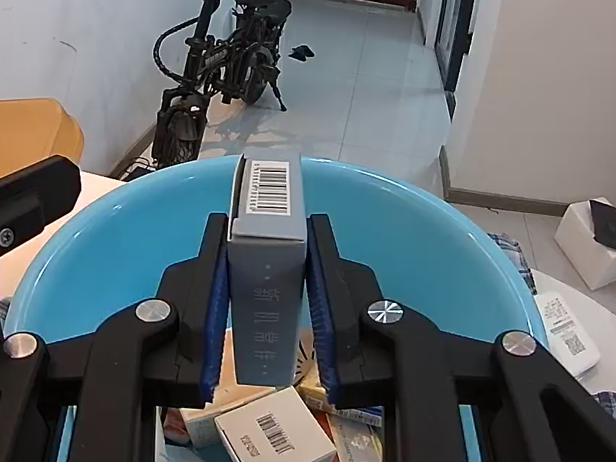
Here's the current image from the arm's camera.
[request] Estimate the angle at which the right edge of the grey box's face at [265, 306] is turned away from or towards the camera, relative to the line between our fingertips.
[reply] 0°
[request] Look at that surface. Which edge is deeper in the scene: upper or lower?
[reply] the lower edge
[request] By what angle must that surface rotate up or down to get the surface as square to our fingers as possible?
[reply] turn it 9° up
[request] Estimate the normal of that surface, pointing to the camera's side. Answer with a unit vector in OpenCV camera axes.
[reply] x=0.08, y=0.64, z=-0.77
